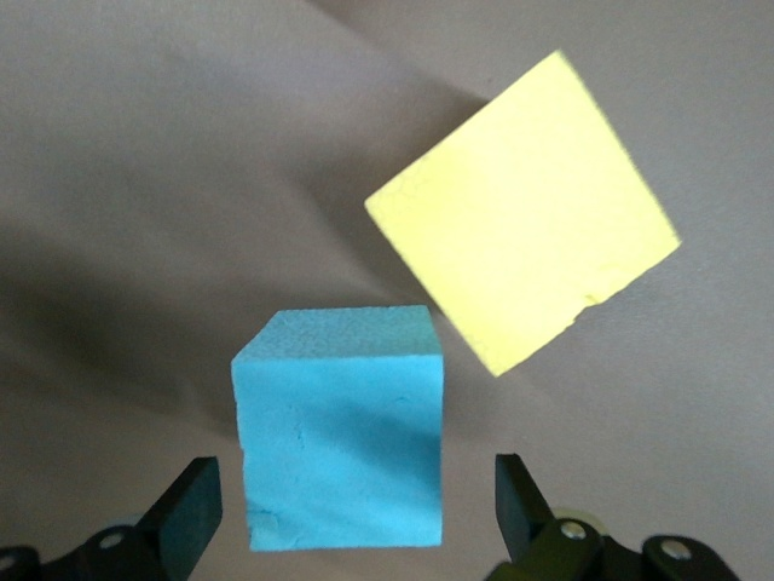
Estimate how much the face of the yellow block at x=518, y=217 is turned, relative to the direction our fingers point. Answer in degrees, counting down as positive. 7
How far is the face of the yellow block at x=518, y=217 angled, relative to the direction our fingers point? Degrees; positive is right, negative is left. 0
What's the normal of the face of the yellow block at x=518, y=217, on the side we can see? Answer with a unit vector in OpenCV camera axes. [0.01, 0.23, -0.97]
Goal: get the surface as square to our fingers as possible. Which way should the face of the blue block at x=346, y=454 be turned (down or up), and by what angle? Turn it 4° up.
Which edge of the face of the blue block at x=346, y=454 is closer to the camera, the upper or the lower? The upper edge.
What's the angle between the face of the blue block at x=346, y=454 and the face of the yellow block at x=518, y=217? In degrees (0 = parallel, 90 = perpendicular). 3°.
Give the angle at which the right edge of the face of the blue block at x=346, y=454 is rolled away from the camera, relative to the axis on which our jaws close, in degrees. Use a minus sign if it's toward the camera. 0
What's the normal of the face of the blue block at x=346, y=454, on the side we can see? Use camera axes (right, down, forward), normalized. [0.01, 0.18, -0.98]
